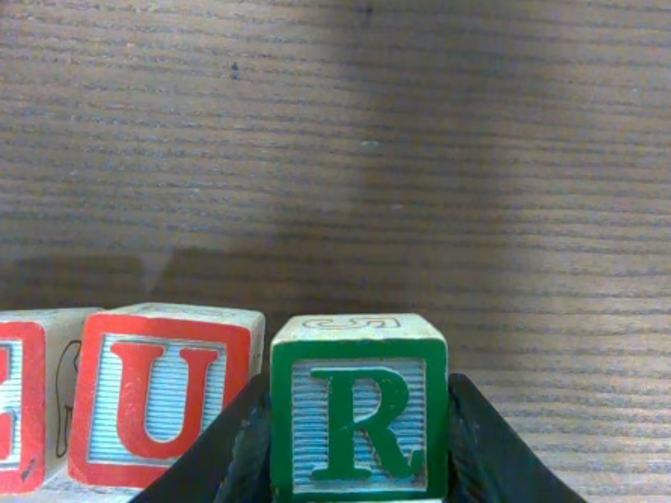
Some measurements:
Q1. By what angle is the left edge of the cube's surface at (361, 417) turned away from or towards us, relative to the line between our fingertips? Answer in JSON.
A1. {"direction": "towards", "degrees": 2}

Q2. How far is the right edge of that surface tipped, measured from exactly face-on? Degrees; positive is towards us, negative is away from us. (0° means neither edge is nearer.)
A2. -3

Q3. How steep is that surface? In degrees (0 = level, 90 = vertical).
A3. 4°.

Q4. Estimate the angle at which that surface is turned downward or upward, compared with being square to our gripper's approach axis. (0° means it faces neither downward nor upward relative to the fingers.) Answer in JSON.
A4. {"direction": "up", "degrees": 31}

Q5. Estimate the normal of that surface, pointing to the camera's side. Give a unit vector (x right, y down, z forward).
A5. (0.00, -0.05, -1.00)

